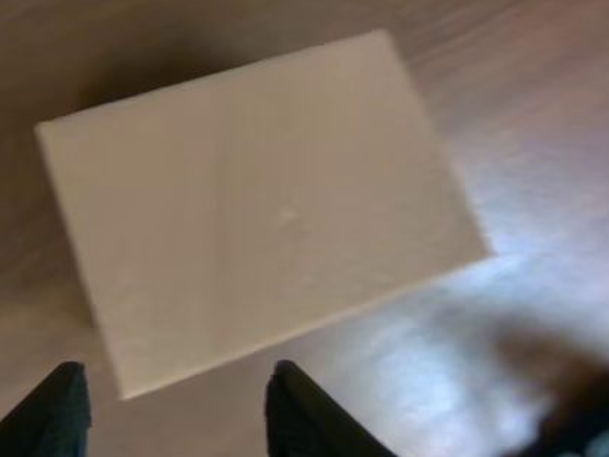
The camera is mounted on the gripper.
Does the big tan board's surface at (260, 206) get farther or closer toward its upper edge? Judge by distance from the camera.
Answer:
farther
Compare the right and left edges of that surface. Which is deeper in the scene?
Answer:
the right edge
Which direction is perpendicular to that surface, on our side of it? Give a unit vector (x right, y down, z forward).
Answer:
[0.33, -0.21, -0.92]
